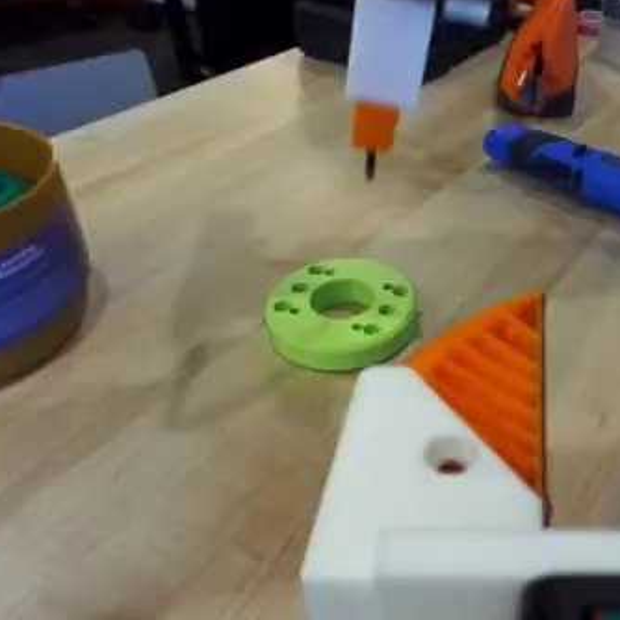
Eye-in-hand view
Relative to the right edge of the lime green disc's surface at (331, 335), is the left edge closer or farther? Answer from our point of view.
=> Farther.
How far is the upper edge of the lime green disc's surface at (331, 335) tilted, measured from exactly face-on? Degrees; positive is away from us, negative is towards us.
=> 48
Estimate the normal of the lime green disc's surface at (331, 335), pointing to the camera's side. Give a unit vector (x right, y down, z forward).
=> (-0.13, -0.76, -0.64)
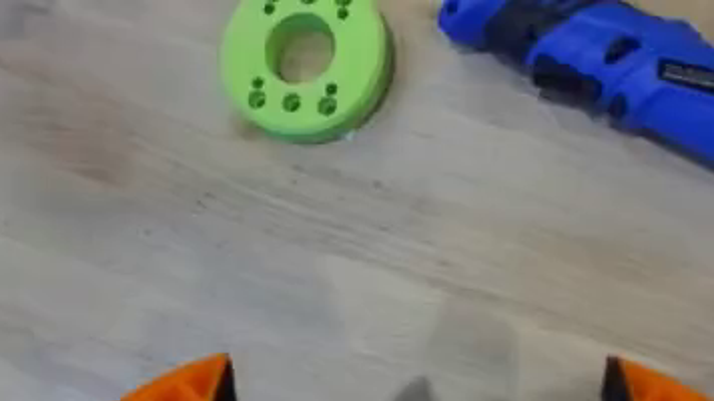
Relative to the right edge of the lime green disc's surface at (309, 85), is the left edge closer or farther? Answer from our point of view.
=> Farther.
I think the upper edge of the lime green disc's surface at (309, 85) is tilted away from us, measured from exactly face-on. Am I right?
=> Yes.
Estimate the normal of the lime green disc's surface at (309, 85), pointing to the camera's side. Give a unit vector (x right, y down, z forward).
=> (-0.24, -0.25, -0.94)
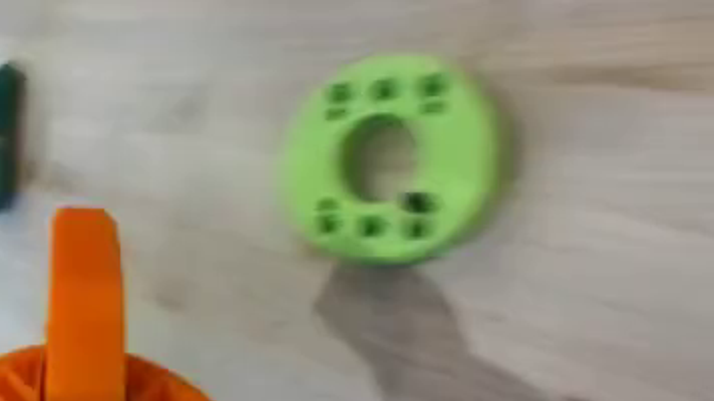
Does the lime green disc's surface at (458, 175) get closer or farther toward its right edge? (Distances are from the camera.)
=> Closer.
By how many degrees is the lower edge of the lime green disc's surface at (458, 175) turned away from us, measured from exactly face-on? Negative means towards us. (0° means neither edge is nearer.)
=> -12
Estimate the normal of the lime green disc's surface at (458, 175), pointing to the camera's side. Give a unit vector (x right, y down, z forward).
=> (-0.37, -0.17, -0.91)
